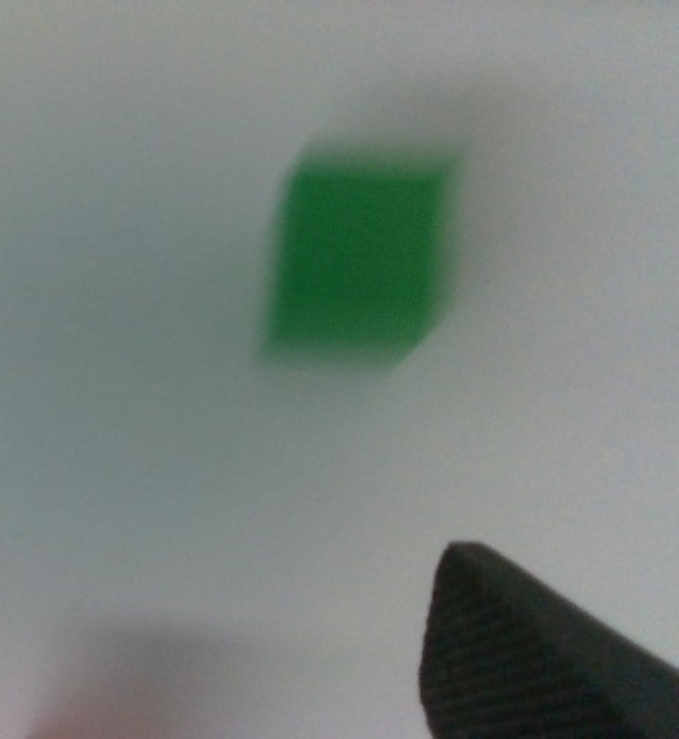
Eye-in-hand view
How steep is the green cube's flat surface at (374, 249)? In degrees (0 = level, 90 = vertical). 6 degrees.
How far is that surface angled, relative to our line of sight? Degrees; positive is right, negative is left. 11
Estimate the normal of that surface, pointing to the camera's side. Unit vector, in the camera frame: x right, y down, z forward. [0.15, -0.03, -0.99]
